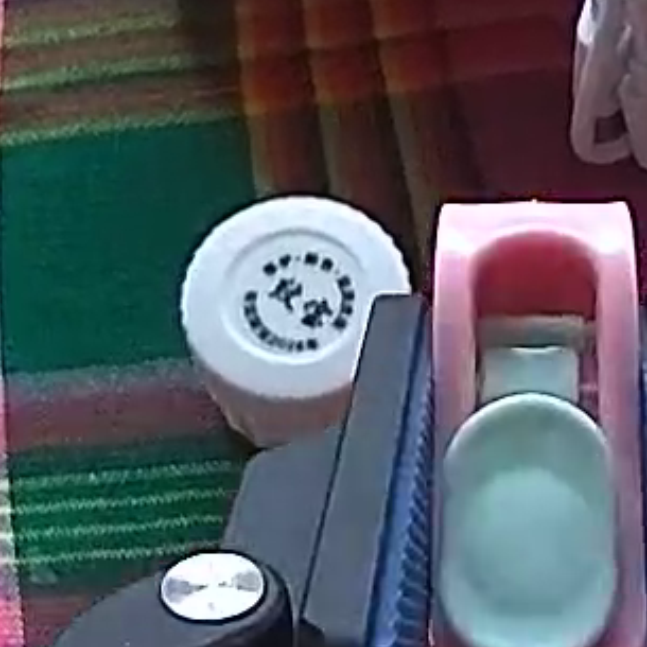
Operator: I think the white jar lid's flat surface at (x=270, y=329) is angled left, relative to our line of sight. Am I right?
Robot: Yes
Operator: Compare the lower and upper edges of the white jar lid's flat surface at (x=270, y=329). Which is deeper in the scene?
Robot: Upper
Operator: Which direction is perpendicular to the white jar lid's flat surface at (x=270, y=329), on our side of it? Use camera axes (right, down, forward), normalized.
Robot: (-0.10, -0.42, -0.90)
